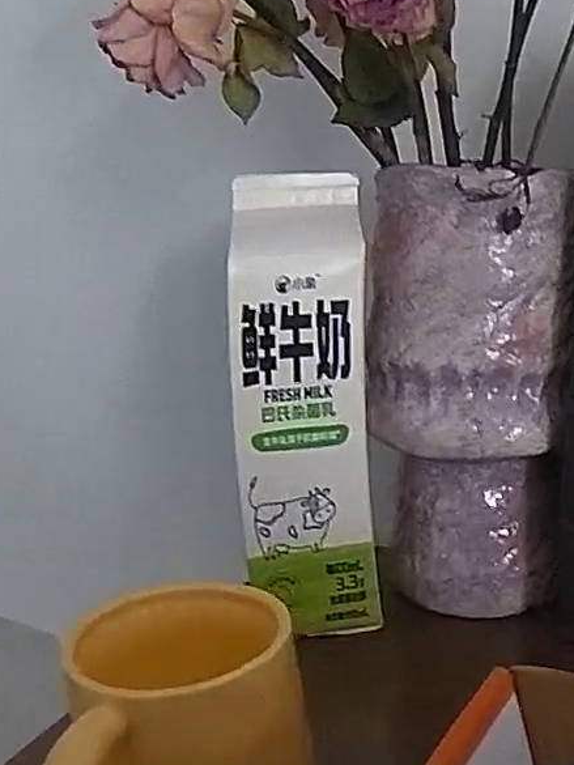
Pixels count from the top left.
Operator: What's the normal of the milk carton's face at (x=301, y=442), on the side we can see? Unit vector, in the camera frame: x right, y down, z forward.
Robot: (0.05, 0.16, -0.99)
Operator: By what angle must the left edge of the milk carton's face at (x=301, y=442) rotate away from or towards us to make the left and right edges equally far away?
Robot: turn it 4° away from us
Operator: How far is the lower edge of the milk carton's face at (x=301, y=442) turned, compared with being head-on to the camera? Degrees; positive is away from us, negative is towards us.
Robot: 13
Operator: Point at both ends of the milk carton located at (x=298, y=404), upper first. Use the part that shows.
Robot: (x=306, y=173) and (x=314, y=636)
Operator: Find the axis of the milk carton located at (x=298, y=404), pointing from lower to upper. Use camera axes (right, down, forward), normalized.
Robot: (-0.03, -0.99, -0.15)
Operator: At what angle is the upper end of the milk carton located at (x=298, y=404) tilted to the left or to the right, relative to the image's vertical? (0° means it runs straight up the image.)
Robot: 1° left
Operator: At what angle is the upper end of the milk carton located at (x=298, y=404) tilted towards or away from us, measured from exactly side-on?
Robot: 10° towards
